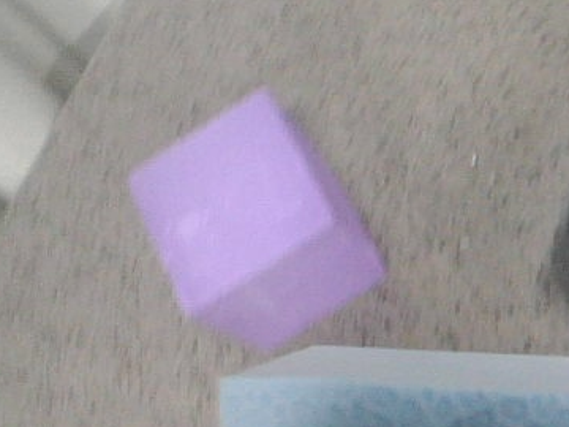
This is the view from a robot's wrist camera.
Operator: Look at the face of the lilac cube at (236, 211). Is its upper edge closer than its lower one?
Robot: No.
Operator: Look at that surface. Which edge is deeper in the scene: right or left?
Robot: Left.
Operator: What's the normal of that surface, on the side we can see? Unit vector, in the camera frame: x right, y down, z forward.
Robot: [-0.40, -0.37, -0.84]
